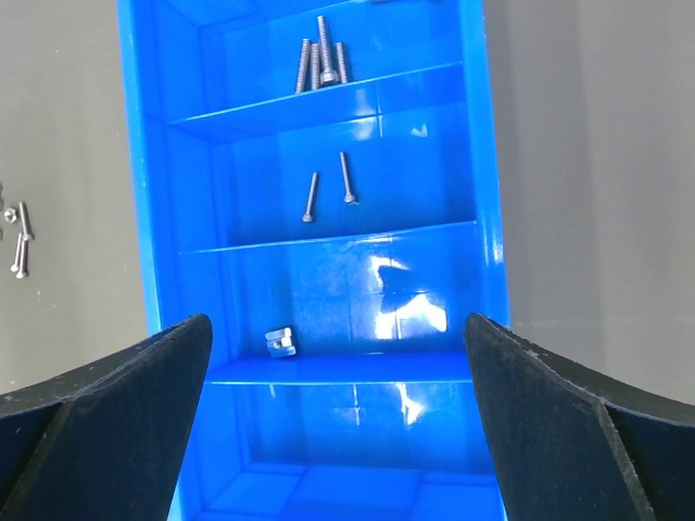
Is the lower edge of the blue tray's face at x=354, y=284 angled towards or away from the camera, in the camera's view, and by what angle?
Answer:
Away by 5°.
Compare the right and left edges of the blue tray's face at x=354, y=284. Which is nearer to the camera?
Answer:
Right.
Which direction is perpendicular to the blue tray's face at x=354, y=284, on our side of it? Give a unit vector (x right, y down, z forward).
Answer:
x=-0.27, y=0.04, z=-0.96
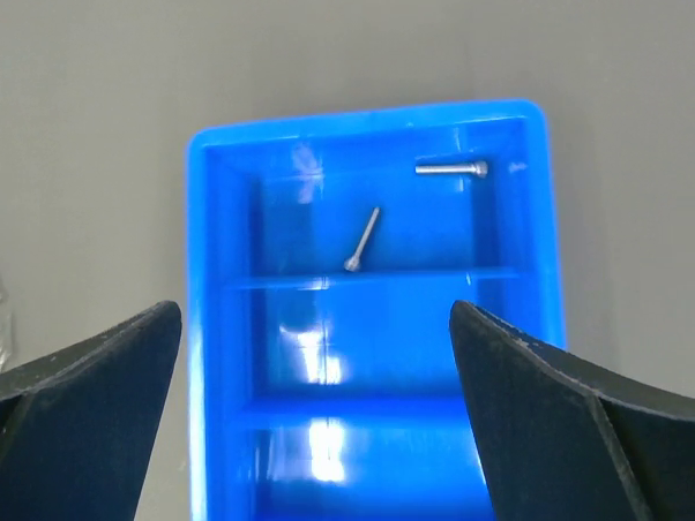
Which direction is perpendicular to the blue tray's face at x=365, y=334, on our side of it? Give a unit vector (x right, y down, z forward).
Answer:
x=-0.10, y=-0.05, z=-0.99
